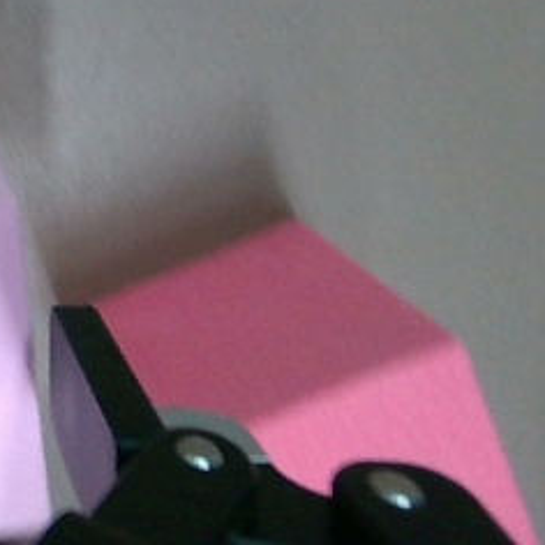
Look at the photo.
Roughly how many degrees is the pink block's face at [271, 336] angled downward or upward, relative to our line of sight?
up by 54°

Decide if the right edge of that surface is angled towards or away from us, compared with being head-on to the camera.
towards

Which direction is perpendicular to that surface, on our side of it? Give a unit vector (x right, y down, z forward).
x=-0.24, y=-0.82, z=-0.52

